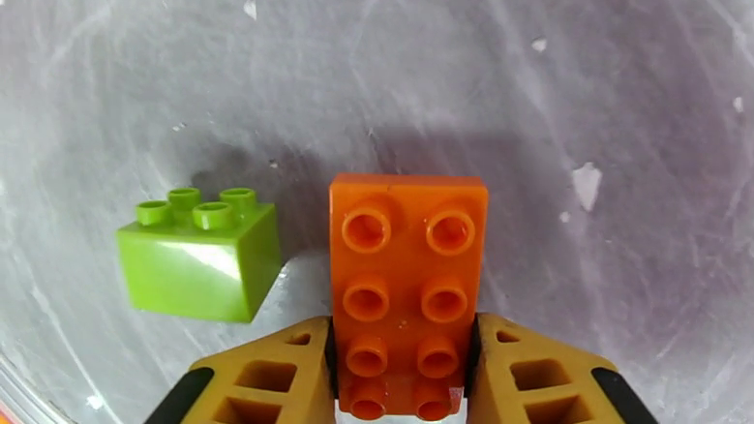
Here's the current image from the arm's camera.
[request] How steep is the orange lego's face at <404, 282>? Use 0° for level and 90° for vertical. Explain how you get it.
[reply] Normal (right, down, forward): (-0.05, 0.25, -0.97)
Up: (-0.01, 0.26, -0.97)
Result: 2°
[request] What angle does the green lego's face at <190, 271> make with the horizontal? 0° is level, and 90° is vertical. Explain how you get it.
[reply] Normal (right, down, forward): (0.01, 0.27, -0.96)
Up: (-0.01, 0.26, -0.97)
Result: 1°
